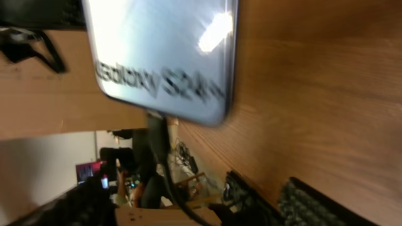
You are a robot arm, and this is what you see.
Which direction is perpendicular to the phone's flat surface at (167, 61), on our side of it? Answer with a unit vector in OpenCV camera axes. (-0.55, 0.25, -0.80)
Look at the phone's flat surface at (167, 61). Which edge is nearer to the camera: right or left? Right
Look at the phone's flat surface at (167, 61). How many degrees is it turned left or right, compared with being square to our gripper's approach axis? 34° left
